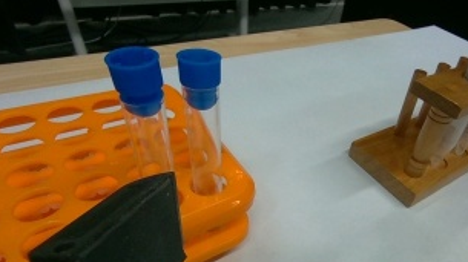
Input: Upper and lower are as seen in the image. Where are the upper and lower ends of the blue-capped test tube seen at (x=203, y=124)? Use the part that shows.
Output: (x=197, y=49) and (x=208, y=194)
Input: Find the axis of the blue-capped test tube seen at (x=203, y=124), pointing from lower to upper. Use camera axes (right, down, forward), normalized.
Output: (0.01, -0.81, -0.59)
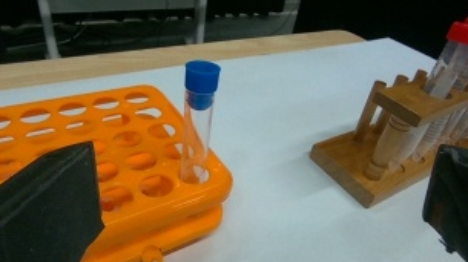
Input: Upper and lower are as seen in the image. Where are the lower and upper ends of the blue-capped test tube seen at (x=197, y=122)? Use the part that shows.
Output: (x=191, y=183) and (x=203, y=61)
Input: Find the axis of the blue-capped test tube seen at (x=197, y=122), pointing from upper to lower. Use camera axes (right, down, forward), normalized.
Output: (-0.14, 0.82, 0.56)
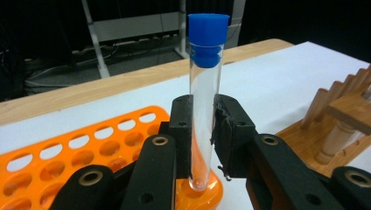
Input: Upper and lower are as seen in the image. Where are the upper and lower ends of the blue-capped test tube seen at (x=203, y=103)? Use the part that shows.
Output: (x=208, y=14) and (x=198, y=190)
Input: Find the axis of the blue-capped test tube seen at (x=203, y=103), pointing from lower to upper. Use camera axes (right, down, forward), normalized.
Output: (0.00, -0.85, -0.53)
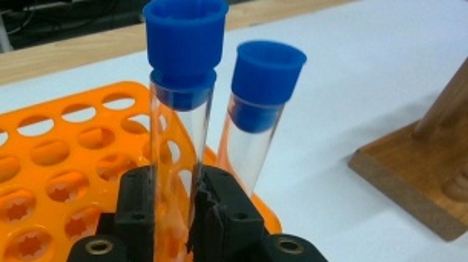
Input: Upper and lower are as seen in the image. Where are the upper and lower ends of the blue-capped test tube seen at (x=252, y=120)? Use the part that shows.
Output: (x=273, y=42) and (x=232, y=191)
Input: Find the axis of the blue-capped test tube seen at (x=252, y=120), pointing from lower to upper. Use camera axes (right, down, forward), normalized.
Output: (0.15, -0.74, -0.66)
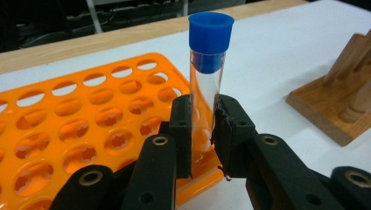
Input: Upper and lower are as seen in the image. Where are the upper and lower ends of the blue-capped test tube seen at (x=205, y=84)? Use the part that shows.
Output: (x=210, y=12) and (x=200, y=151)
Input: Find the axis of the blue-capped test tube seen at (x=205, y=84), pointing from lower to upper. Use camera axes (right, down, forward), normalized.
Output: (-0.02, -0.71, -0.71)
